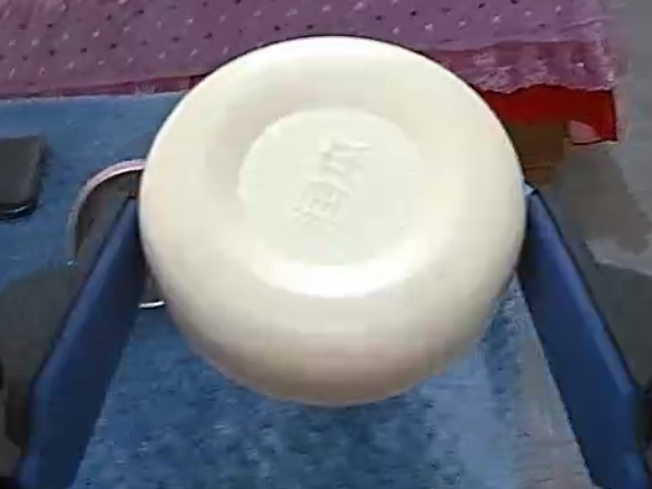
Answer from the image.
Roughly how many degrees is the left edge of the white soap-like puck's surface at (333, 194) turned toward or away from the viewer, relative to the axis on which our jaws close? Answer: 3 degrees away
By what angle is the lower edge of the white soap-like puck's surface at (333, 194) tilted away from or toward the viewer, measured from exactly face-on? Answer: 29 degrees toward
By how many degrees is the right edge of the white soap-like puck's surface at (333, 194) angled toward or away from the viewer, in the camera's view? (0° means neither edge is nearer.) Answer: 3 degrees toward
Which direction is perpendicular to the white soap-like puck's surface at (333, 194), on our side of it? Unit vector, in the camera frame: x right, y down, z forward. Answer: [-0.05, -0.43, -0.90]
